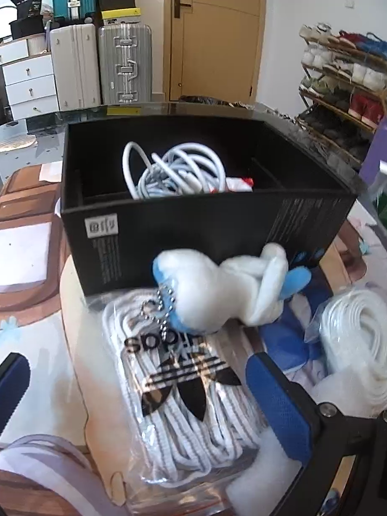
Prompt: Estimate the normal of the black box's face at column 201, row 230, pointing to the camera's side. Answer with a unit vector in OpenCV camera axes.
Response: (0.34, 0.71, -0.61)

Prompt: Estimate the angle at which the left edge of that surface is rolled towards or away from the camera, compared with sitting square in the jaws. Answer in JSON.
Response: {"direction": "towards", "degrees": 12}

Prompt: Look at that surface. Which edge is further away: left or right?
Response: Right

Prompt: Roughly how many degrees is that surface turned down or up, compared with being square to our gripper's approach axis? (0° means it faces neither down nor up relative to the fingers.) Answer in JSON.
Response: {"direction": "down", "degrees": 36}

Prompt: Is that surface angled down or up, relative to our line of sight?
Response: Down

